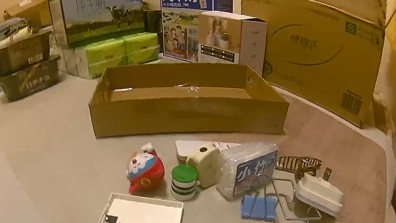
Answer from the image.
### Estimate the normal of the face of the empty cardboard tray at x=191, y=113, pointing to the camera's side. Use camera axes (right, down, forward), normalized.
x=0.18, y=0.47, z=-0.86

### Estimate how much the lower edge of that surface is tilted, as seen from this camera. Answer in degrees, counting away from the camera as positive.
29

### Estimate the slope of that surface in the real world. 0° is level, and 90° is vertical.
90 degrees

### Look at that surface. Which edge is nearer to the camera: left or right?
left

